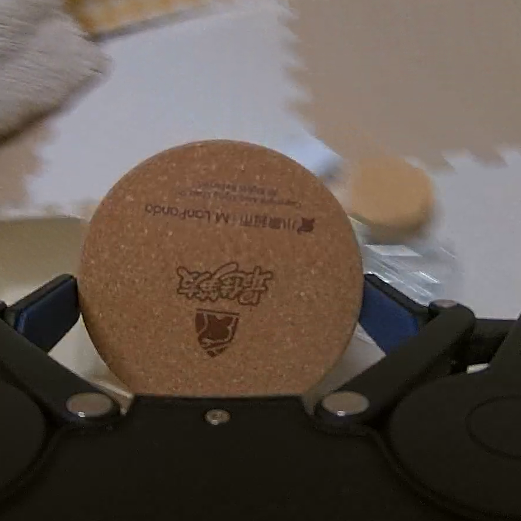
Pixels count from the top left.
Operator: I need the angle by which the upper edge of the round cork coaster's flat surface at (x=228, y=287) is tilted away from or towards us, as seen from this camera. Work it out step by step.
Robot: Normal (right, down, forward): (0.07, -0.06, -1.00)
Result: 0 deg
